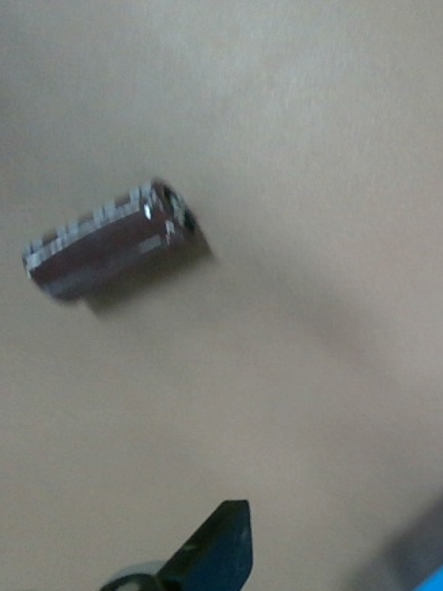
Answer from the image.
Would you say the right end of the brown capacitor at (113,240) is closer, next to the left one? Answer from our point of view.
yes

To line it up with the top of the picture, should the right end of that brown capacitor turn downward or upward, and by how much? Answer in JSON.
{"turn": "down", "degrees": 28}

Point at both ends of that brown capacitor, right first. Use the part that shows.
(184,202) and (35,282)

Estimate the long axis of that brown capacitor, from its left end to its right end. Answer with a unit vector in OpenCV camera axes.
x=0.83, y=-0.49, z=-0.28

